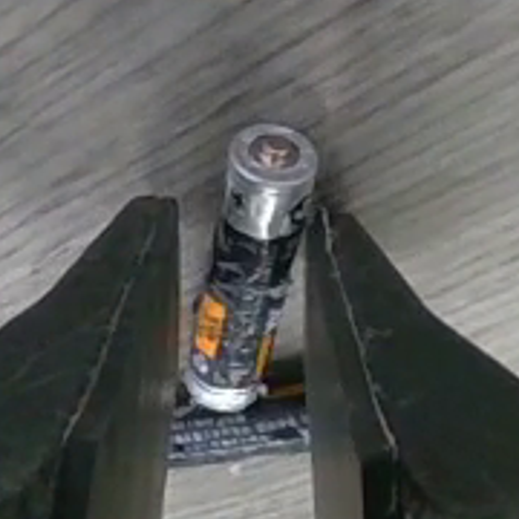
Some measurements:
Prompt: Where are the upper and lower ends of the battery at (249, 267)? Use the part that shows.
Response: (282, 126) and (215, 412)

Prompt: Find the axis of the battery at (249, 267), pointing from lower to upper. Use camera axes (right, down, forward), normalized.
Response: (0.17, -0.72, -0.67)

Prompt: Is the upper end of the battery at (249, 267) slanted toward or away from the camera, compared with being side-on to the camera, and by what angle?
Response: 43 degrees toward

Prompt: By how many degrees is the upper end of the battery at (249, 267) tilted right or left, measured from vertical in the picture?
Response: 13 degrees right

